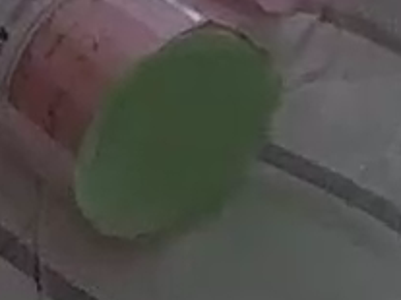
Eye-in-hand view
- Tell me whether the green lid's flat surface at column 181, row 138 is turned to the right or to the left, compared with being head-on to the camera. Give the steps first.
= Normal (right, down, forward): (0.61, 0.52, -0.60)
Result: to the right
